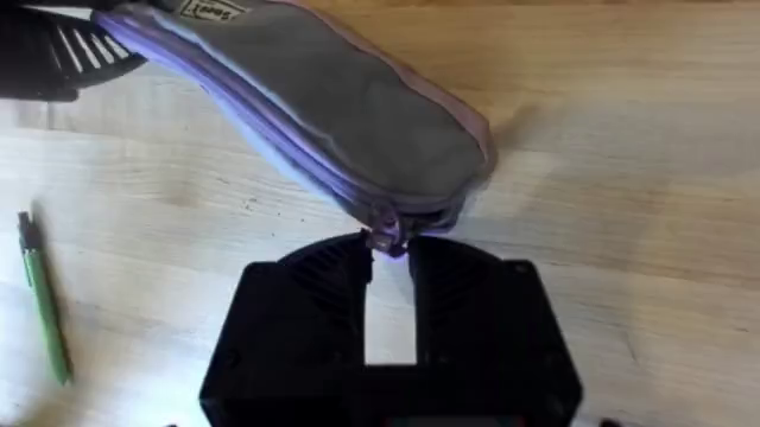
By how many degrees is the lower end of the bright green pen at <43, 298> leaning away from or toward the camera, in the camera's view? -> 3 degrees away
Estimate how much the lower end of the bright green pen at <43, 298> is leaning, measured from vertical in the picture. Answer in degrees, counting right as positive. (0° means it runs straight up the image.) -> 13
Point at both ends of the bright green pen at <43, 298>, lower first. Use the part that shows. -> <64, 385> and <23, 212>
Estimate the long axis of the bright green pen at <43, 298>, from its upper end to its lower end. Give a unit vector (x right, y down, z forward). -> (0.21, 0.98, 0.03)
